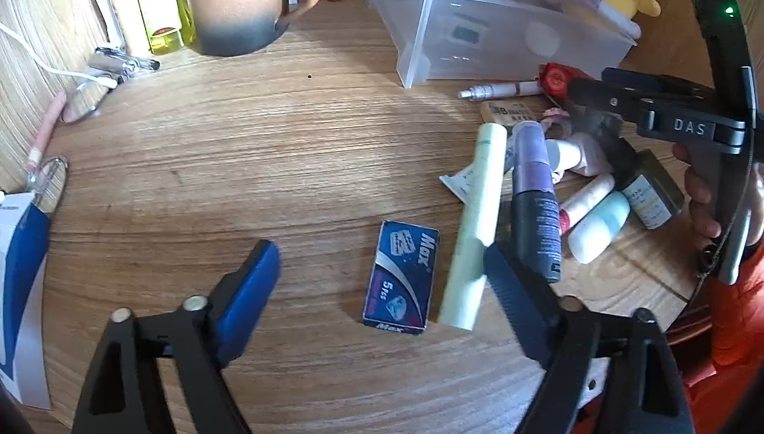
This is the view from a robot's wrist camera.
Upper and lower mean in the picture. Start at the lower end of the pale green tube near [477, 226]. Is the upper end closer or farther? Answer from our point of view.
Farther

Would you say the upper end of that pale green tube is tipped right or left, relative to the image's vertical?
Right

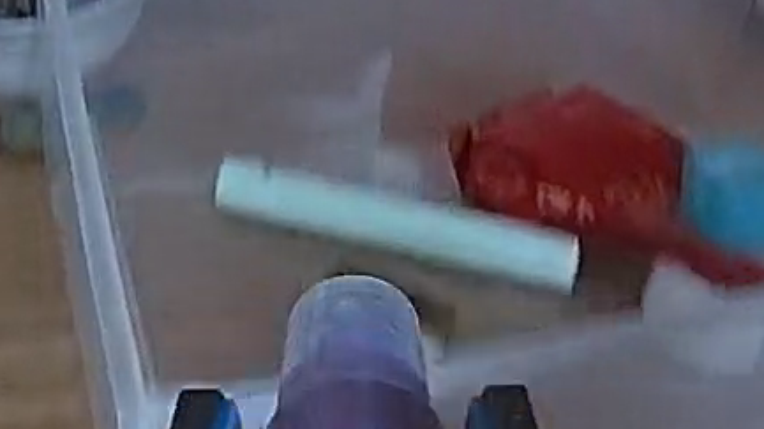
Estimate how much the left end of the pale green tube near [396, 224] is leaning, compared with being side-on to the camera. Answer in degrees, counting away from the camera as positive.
2

